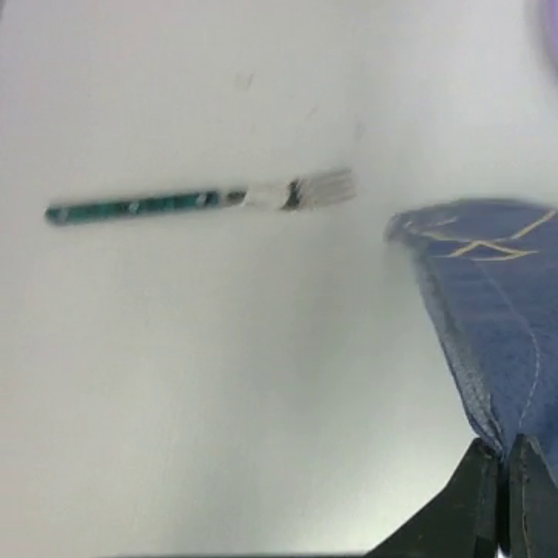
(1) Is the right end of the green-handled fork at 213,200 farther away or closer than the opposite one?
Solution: Closer
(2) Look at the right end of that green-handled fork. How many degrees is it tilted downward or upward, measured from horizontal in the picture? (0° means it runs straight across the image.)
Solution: Up by 5 degrees
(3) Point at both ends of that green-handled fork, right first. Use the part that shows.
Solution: 355,189 and 44,213
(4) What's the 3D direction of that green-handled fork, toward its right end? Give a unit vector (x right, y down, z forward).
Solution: [0.99, -0.14, -0.07]
